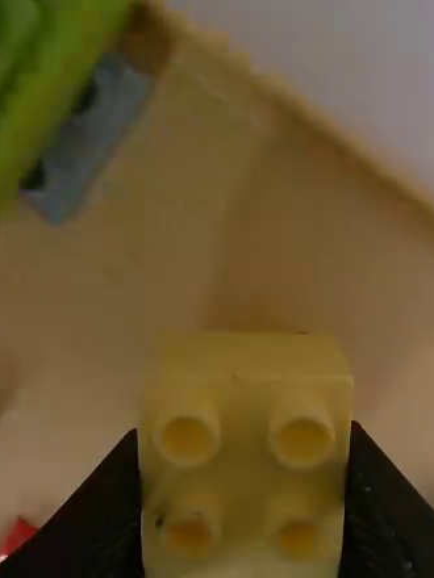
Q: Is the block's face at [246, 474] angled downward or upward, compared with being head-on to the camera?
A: down
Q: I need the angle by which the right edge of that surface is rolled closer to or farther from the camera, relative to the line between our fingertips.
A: 2° farther
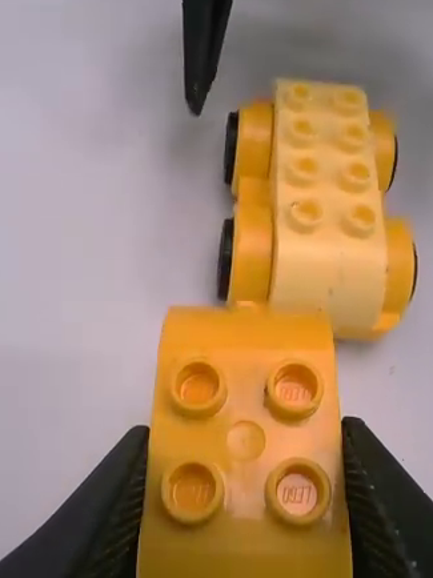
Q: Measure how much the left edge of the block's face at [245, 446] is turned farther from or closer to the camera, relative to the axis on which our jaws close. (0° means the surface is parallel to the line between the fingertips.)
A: 1° closer
